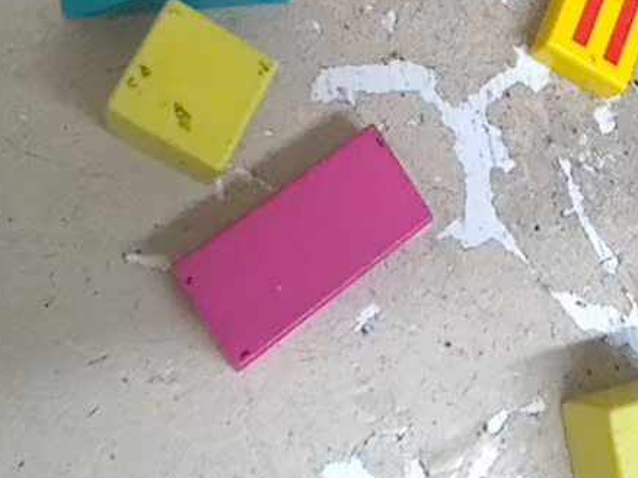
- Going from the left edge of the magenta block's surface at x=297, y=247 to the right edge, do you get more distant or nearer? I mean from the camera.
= more distant
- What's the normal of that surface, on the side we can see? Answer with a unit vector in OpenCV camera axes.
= [0.19, -0.06, -0.98]
